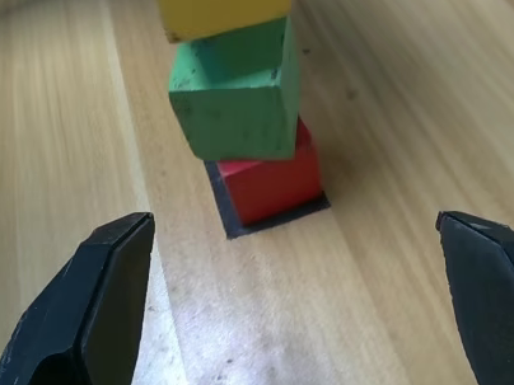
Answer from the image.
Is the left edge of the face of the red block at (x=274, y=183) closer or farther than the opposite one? Closer.
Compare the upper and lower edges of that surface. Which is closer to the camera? The upper edge.
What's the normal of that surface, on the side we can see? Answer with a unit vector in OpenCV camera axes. [0.29, 0.70, -0.66]
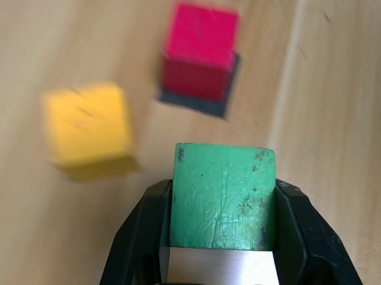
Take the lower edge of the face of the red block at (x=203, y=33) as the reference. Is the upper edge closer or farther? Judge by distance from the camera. Farther.
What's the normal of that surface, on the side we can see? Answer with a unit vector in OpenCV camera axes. [0.02, -0.33, -0.94]
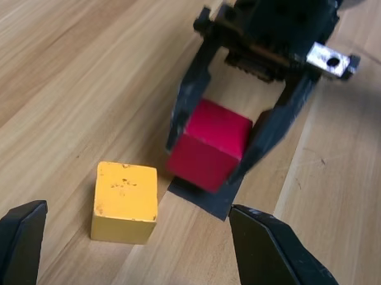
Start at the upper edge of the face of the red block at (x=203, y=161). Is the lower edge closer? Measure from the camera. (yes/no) No.
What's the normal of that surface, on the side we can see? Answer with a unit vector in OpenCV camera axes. [-0.32, 0.61, -0.72]
